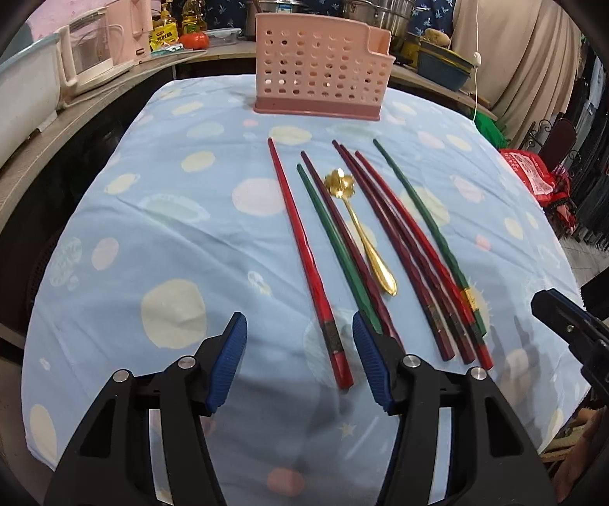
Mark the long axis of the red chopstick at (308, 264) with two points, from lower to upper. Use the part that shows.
(347, 389) and (269, 138)
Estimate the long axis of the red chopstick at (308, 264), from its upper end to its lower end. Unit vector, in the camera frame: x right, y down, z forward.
x=0.25, y=0.81, z=-0.53
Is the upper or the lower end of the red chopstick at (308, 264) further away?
The upper end
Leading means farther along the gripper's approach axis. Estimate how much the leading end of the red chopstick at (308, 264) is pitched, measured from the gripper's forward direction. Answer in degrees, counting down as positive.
-41
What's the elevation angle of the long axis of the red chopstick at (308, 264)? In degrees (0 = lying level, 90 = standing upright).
1 degree
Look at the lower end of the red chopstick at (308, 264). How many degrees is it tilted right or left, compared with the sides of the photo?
17 degrees right
